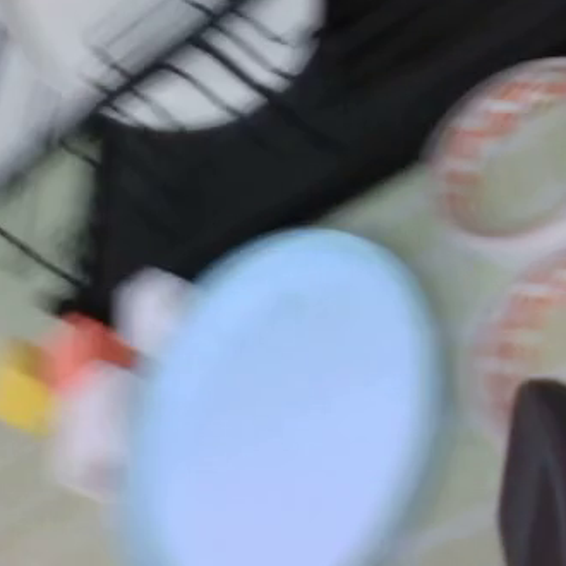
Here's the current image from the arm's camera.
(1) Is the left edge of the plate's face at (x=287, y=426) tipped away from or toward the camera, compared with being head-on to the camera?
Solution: Away from the camera.
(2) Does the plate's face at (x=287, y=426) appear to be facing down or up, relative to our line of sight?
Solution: Up.
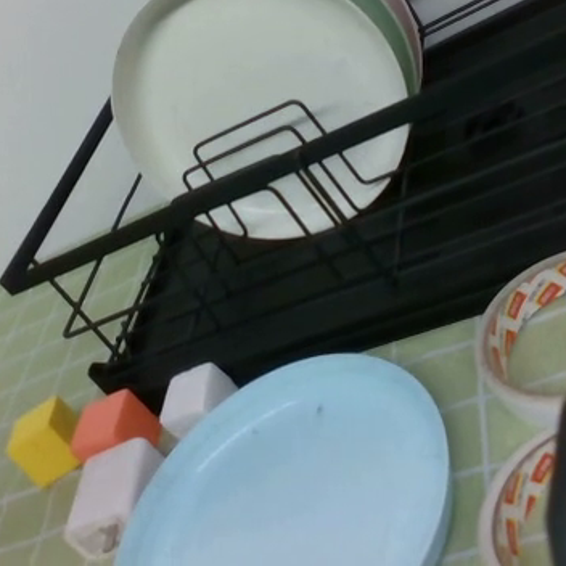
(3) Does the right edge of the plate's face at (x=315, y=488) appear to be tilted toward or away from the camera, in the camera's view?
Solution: Toward the camera.
